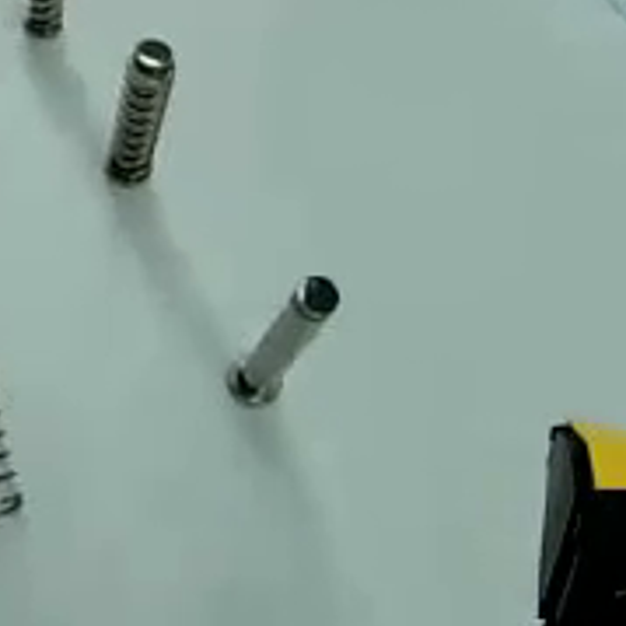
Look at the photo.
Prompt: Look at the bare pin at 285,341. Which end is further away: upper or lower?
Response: lower

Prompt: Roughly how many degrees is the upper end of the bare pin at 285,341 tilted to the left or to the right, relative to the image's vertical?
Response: 36 degrees right

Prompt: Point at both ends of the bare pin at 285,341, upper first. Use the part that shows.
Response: 329,279 and 239,401

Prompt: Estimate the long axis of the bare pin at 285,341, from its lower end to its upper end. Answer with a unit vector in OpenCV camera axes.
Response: [0.33, -0.46, -0.82]

